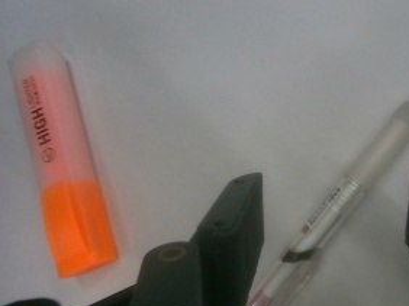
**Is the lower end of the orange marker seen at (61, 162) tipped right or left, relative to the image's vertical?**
right

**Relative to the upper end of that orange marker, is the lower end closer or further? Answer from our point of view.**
closer

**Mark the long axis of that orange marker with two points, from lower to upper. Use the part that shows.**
(87, 271) and (31, 42)

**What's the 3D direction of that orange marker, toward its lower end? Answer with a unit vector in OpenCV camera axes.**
[0.29, 0.88, -0.37]

